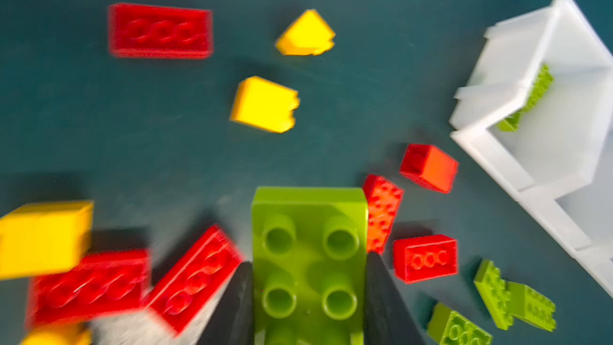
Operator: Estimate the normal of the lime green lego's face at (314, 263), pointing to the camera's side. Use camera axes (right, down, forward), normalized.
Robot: (-0.03, 0.25, -0.97)
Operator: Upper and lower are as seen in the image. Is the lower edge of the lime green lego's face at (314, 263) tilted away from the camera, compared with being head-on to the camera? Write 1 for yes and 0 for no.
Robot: 1
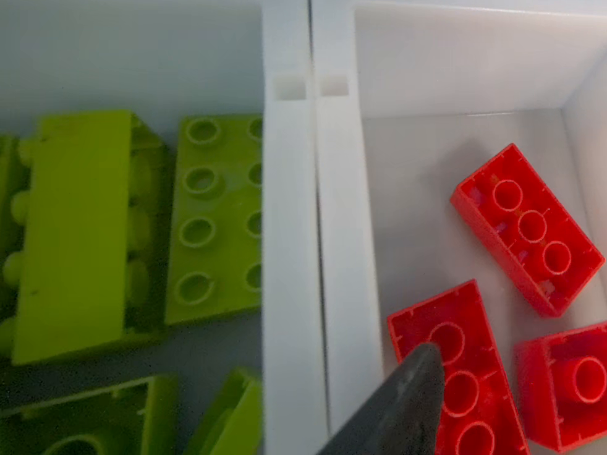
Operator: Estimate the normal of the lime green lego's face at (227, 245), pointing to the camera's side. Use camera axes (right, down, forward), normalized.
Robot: (-0.17, -0.17, -0.97)
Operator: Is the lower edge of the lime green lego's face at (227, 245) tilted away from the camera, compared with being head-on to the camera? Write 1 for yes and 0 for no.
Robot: 0
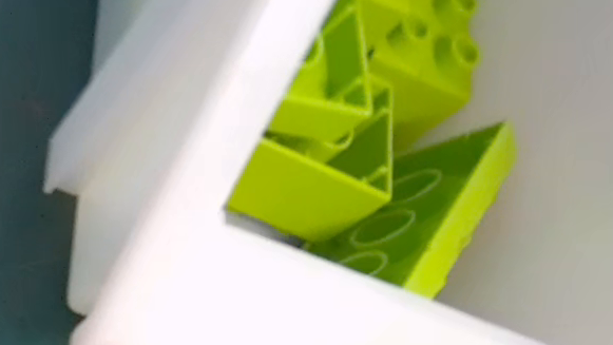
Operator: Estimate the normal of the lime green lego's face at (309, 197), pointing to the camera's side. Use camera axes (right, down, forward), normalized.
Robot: (0.06, 0.80, -0.60)
